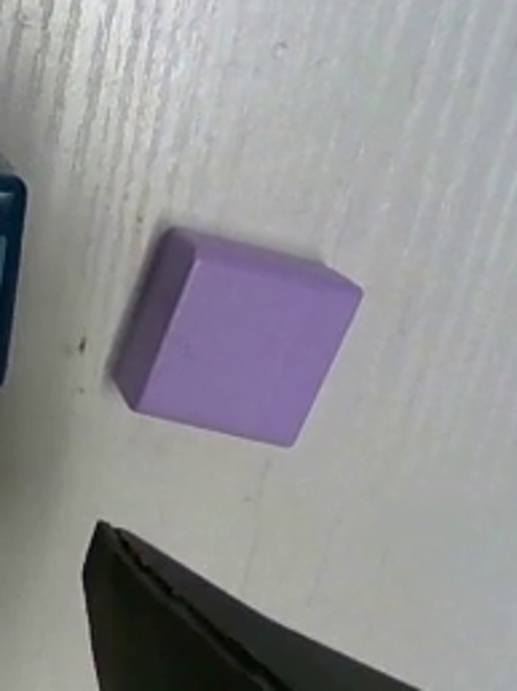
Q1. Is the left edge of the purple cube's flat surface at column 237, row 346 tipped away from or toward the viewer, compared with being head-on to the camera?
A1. Toward

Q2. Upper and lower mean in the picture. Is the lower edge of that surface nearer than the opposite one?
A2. No

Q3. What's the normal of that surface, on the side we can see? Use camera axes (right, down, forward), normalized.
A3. (0.33, 0.33, -0.89)

